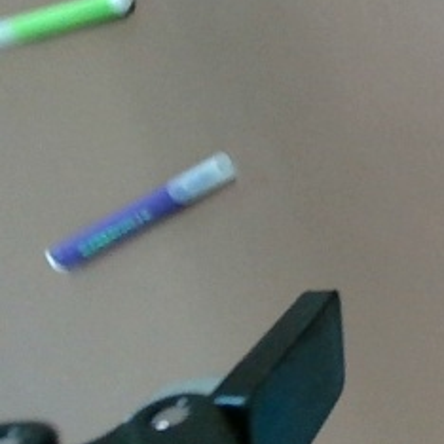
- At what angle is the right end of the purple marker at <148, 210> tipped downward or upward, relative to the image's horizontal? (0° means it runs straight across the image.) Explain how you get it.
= Ends: right <233, 162>; left <50, 265>
Result: 29 degrees upward
